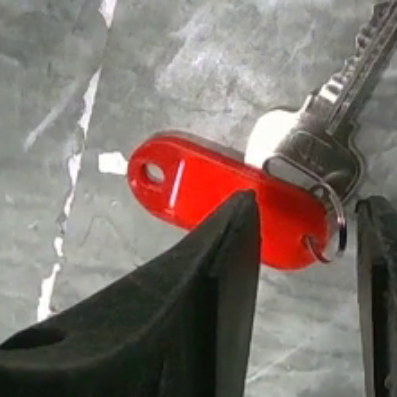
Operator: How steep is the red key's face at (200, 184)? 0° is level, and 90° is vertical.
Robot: 6 degrees.
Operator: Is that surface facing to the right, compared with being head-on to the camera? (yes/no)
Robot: No.
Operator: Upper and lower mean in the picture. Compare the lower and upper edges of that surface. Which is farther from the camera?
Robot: The lower edge.
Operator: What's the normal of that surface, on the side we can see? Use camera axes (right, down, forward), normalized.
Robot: x=-0.43, y=0.42, z=-0.80
